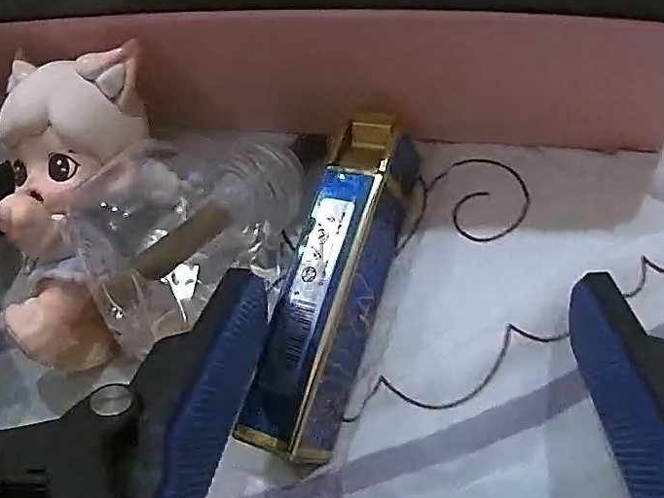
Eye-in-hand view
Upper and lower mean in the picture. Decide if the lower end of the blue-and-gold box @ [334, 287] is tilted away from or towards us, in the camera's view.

towards us

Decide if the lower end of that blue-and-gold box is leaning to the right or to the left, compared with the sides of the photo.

to the left

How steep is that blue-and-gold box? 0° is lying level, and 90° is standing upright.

1°

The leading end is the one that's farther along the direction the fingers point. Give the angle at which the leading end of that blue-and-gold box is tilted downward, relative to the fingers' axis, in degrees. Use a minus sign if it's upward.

-44

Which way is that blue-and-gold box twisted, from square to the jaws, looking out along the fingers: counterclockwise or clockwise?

clockwise

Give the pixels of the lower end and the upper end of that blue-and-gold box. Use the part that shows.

[281, 457] and [389, 116]

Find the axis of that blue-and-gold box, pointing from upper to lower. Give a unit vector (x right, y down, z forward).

x=-0.30, y=0.91, z=-0.30

